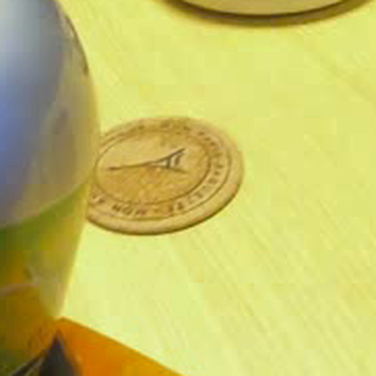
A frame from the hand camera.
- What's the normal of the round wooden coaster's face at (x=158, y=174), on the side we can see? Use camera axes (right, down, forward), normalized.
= (-0.06, -0.71, -0.70)
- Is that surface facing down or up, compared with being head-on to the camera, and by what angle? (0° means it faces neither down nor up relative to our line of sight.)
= 47° up
